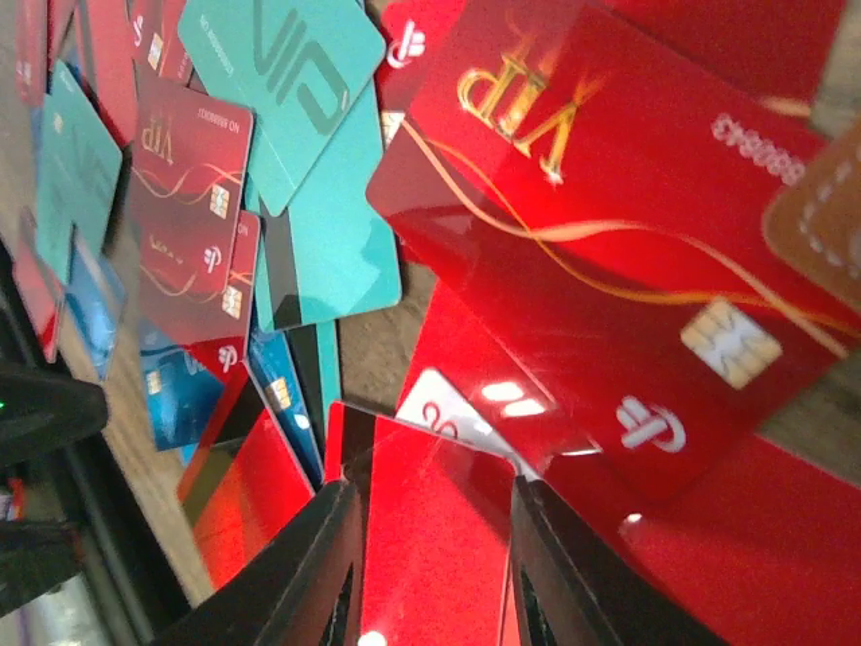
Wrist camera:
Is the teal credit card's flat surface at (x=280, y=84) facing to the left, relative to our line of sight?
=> Yes
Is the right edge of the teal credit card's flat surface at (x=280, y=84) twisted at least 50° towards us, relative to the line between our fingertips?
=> No
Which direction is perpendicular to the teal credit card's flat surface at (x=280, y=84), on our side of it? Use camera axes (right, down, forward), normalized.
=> x=-0.63, y=0.05, z=-0.78
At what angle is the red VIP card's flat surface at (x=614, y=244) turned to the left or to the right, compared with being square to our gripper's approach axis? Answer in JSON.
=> {"direction": "left", "degrees": 40}
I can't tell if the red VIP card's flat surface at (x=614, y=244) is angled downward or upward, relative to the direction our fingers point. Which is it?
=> Up
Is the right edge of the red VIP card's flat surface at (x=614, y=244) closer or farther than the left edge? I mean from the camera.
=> Closer
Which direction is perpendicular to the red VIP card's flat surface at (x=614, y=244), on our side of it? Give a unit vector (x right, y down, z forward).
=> x=-0.63, y=0.07, z=-0.77
